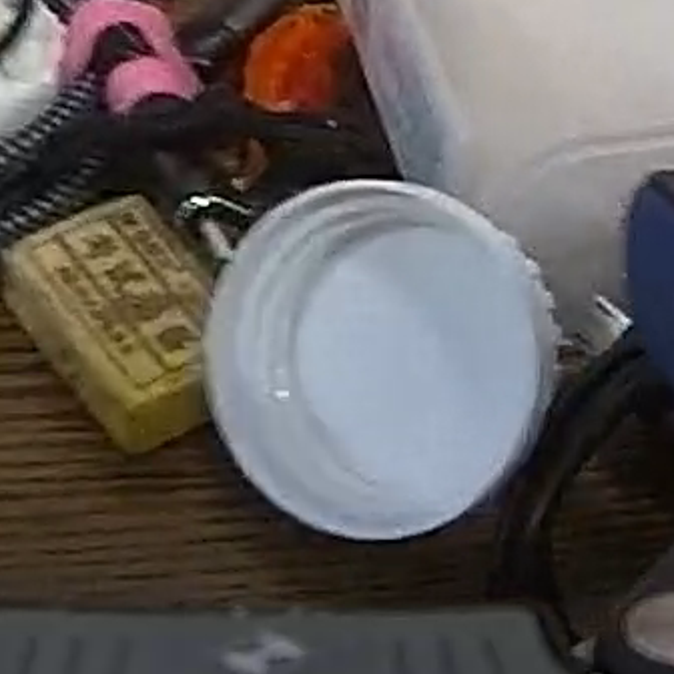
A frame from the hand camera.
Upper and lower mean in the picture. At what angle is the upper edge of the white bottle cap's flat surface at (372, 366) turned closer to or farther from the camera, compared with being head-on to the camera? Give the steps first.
Normal (right, down, forward): x=-0.41, y=0.01, z=-0.91
Result: 2 degrees closer
